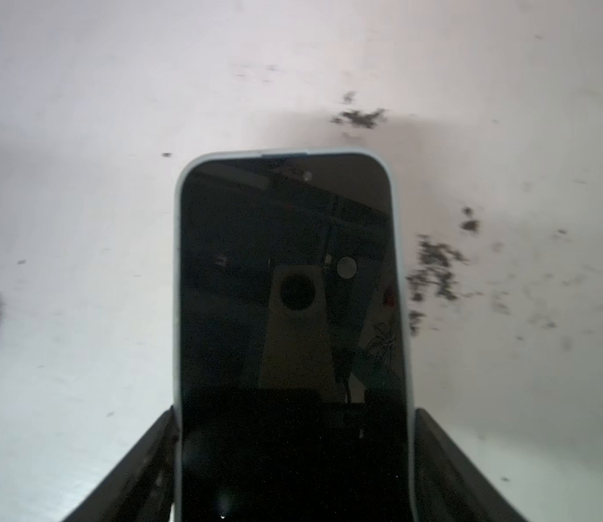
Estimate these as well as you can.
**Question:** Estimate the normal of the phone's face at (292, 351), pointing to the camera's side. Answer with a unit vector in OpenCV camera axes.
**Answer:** (0.00, -0.14, -0.99)

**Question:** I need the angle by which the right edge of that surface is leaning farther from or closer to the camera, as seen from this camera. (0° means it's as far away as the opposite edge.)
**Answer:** 1° closer

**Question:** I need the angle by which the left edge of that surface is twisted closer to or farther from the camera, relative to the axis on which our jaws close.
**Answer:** 2° farther

